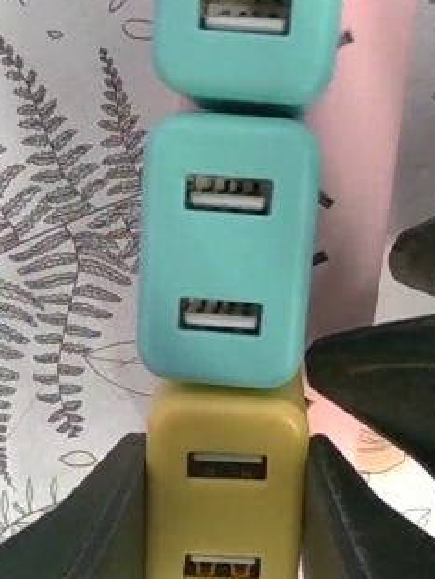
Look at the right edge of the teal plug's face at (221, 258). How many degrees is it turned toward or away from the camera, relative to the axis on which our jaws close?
2° toward the camera

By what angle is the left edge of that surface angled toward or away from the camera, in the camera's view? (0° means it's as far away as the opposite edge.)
4° away from the camera

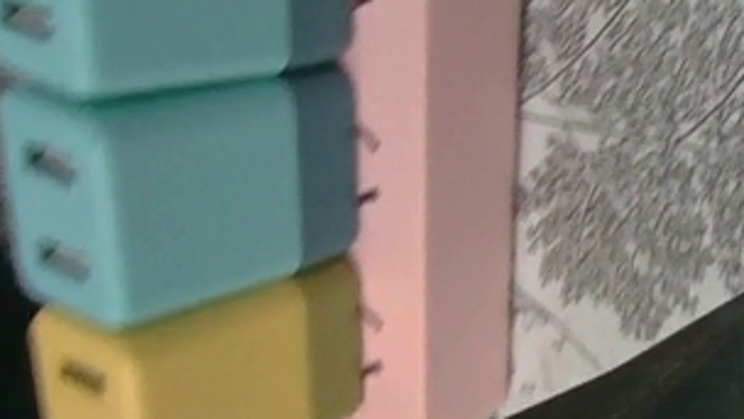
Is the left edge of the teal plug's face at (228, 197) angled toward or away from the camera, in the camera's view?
Toward the camera

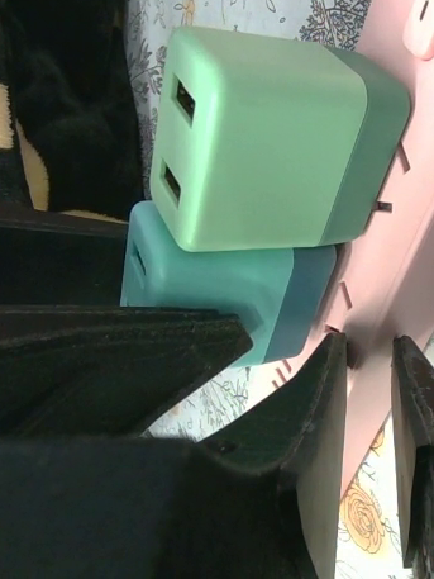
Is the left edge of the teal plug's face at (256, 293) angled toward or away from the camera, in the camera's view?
Toward the camera

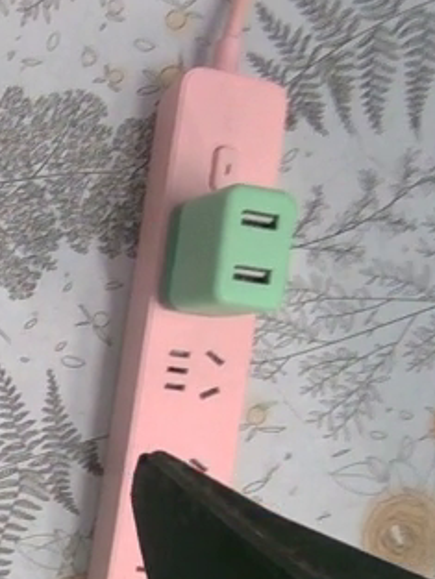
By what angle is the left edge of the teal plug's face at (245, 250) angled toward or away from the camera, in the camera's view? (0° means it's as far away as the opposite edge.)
29° toward the camera

